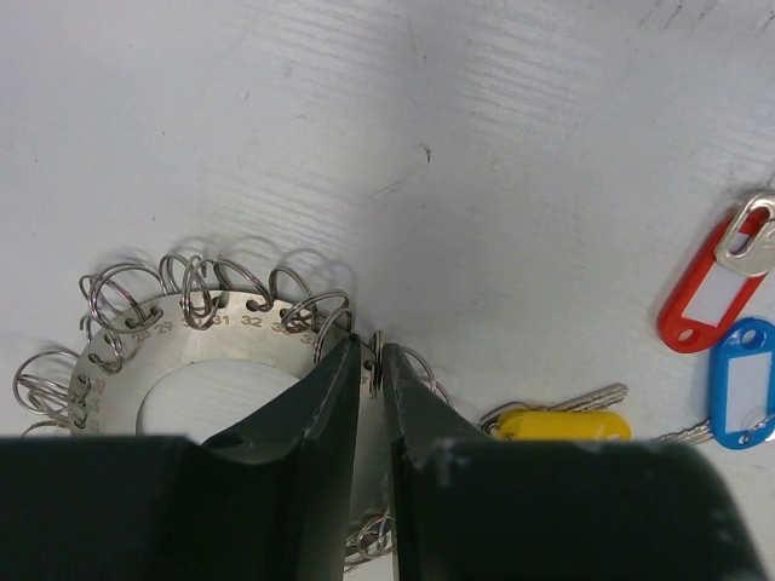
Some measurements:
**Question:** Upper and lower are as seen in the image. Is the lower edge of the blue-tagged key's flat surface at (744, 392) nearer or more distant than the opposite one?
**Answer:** More distant.

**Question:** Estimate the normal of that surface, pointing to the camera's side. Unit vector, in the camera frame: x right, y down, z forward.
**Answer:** (-0.02, 0.33, -0.95)

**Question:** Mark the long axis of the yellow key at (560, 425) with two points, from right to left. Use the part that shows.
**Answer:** (629, 427) and (495, 424)

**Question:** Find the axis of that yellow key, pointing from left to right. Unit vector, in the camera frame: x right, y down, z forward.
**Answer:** (1.00, 0.03, 0.03)

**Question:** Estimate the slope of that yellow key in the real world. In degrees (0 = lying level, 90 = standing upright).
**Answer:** 4°.

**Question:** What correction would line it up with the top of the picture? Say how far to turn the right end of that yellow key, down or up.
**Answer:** Turn it up by 1°.

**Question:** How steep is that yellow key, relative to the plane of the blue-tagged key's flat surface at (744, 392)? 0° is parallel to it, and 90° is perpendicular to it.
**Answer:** 2°.

